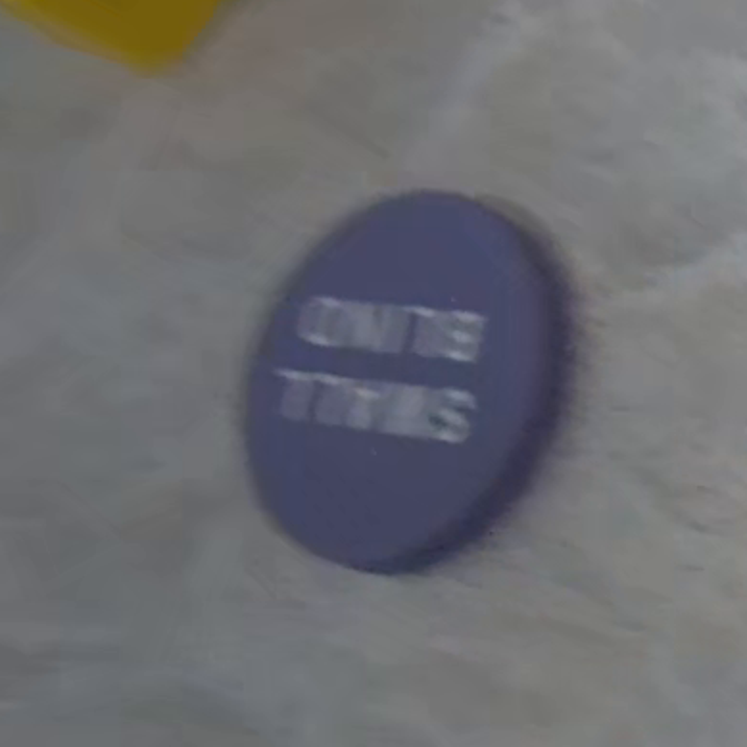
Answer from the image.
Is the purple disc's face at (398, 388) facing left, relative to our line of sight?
Yes
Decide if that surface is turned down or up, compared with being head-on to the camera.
Up
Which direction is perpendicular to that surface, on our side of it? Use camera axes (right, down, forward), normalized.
(-0.78, -0.33, -0.54)
